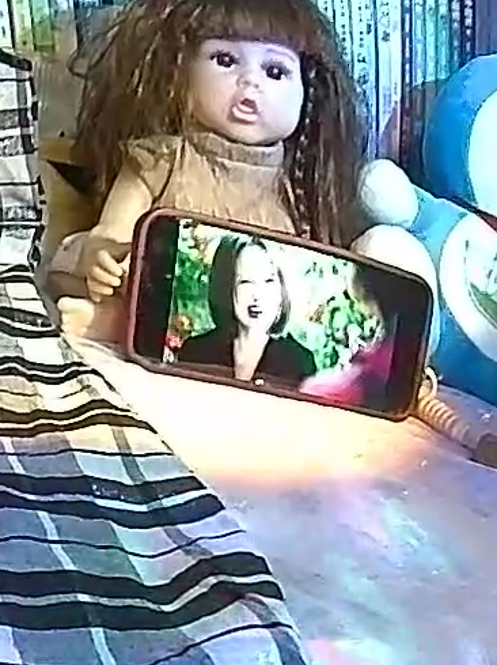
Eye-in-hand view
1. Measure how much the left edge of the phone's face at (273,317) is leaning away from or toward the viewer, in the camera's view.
Toward by 24°.
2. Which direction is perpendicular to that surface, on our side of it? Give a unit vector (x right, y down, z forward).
(0.39, 0.10, -0.92)
